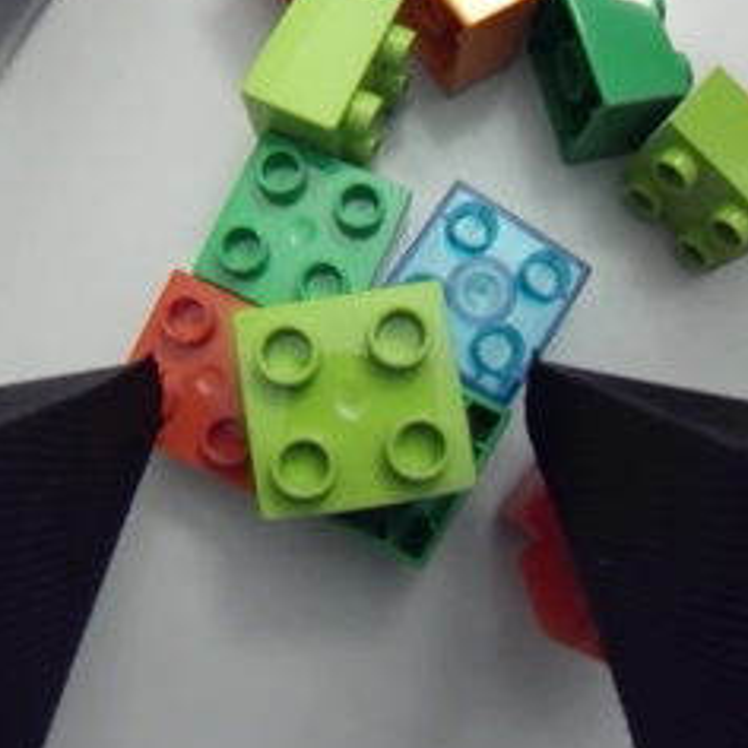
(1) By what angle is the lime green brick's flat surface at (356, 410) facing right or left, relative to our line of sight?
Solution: right by 1°
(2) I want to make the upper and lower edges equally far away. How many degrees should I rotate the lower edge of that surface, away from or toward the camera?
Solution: turn it away from the camera by 2°
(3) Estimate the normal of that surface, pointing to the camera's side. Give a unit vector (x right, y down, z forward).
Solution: [0.04, -0.08, -1.00]
